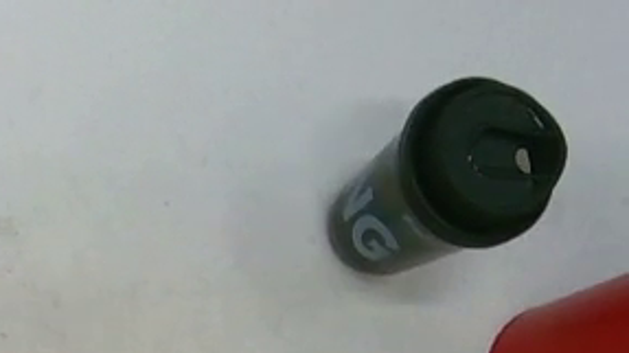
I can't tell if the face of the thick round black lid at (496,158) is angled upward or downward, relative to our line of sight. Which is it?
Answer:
Upward
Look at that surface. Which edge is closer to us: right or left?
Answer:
The left edge
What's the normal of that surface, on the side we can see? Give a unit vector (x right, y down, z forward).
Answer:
(0.52, -0.39, -0.76)
